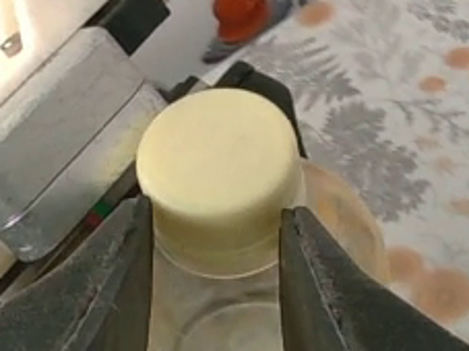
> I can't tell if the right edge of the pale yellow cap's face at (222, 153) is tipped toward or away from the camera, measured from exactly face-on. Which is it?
Toward the camera
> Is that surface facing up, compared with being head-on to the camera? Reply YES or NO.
YES
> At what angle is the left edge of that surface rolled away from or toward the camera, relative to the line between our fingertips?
7° away from the camera
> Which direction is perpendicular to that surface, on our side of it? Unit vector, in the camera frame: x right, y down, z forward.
(-0.12, -0.53, -0.84)
